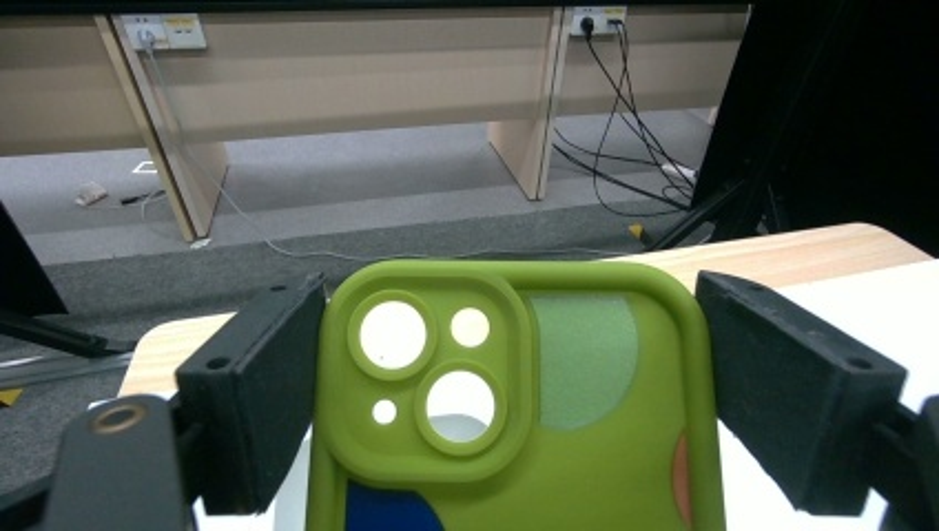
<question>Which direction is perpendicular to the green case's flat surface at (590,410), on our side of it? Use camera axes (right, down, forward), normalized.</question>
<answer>[0.05, -0.15, -0.99]</answer>
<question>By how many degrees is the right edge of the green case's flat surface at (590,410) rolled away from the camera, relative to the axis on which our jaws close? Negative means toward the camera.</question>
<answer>3</answer>
